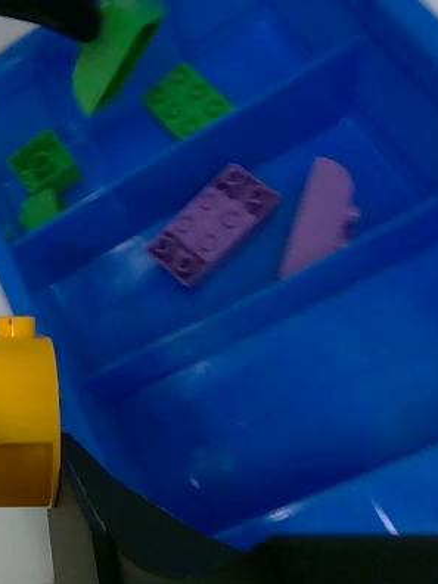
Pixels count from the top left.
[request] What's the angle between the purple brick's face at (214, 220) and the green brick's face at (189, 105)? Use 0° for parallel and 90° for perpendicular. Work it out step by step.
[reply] Normal (right, down, forward): x=-0.07, y=-0.29, z=-0.95
Other normal: x=-0.19, y=-0.34, z=-0.92
Result: 8°
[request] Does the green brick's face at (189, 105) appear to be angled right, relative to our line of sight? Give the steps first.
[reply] Normal (right, down, forward): x=-0.19, y=-0.34, z=-0.92
Result: No
